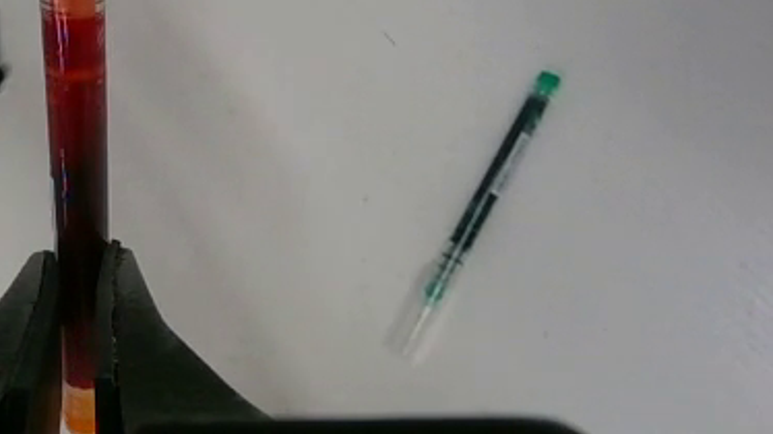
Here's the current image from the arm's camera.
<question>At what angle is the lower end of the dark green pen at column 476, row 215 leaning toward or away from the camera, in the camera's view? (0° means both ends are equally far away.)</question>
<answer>3° toward the camera</answer>
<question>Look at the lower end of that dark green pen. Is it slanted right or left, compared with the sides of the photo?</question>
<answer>Left</answer>
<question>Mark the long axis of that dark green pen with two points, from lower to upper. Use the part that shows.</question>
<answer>column 401, row 350 and column 553, row 72</answer>
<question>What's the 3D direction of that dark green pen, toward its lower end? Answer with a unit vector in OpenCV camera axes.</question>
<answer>(-0.46, 0.89, -0.01)</answer>
